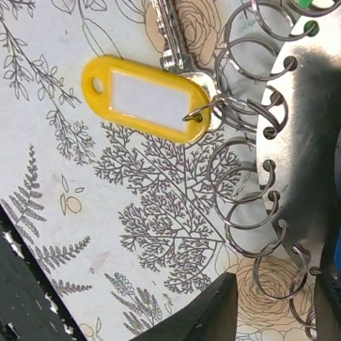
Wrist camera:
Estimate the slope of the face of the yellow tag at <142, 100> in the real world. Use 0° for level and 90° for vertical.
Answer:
3 deg
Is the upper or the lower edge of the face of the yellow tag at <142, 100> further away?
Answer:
The lower edge
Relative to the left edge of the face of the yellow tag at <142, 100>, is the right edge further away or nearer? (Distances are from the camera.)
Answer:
Nearer
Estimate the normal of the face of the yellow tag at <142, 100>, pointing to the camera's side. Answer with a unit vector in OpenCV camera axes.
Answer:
x=-0.47, y=0.30, z=-0.83
